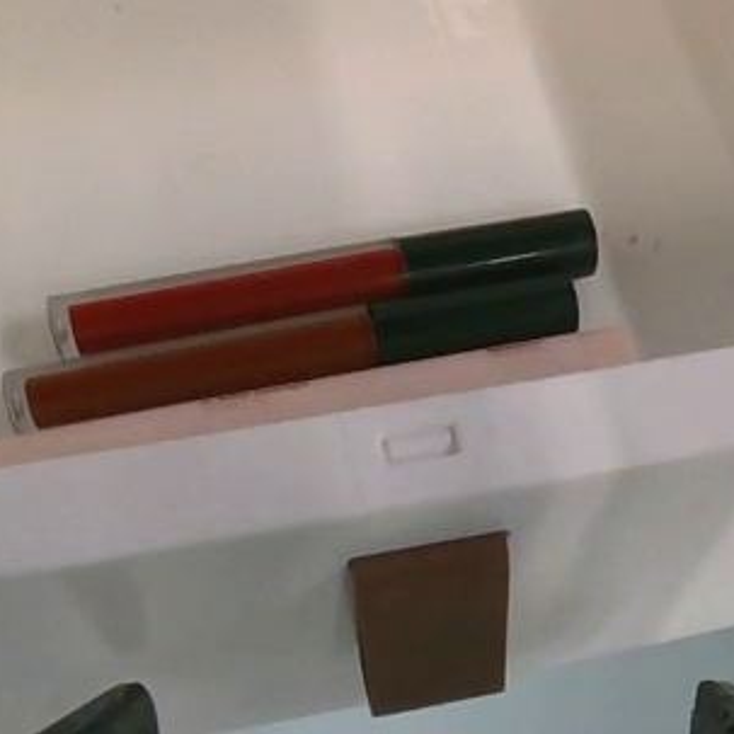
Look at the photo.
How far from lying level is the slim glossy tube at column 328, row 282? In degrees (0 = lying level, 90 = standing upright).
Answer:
3 degrees
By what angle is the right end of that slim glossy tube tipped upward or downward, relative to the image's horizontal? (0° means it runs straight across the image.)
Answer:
10 degrees up
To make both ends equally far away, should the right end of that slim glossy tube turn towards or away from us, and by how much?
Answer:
turn it 1 degree towards us
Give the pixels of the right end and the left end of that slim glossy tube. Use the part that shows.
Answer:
column 597, row 237 and column 52, row 329
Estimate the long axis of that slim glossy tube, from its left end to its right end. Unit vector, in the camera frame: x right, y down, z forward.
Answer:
(0.98, -0.17, 0.04)
